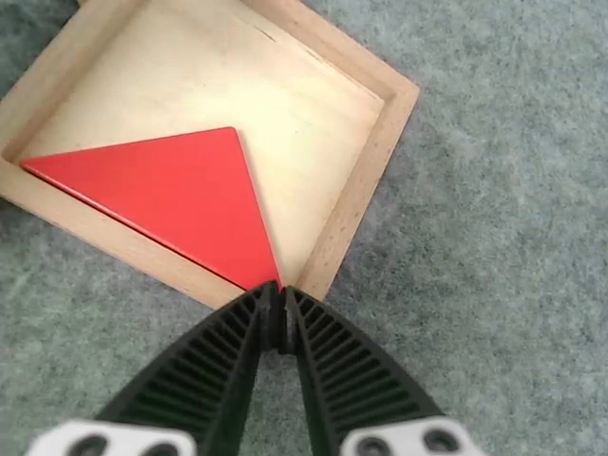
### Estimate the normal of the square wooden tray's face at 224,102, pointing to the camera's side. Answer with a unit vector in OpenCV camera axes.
x=0.31, y=-0.18, z=-0.93

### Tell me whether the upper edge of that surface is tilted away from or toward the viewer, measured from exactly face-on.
away

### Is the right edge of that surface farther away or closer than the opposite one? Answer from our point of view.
farther away

